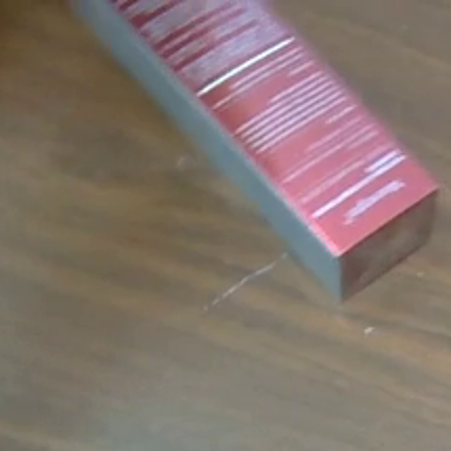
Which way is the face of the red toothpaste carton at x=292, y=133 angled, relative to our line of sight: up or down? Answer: Up.
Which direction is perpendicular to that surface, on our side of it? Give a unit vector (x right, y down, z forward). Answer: x=-0.13, y=-0.53, z=-0.83
